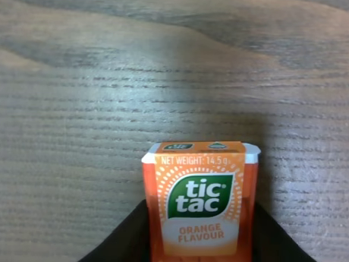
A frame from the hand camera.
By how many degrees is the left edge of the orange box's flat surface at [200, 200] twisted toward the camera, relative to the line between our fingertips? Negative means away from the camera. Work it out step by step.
Normal (right, down, forward): (-0.10, 0.15, -0.98)
Line between the fingertips: (0.99, 0.02, -0.15)
Result: 3
